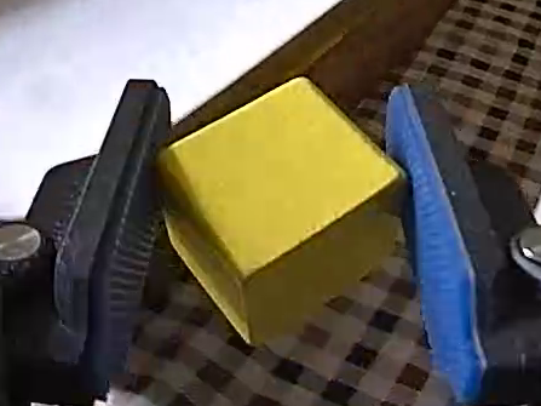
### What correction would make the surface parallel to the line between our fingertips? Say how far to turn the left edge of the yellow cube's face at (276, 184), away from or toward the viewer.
Turn it toward the viewer by 3°

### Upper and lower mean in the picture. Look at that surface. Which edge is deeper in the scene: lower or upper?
The upper edge

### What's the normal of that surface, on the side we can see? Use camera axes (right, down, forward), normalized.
x=-0.06, y=-0.47, z=-0.88

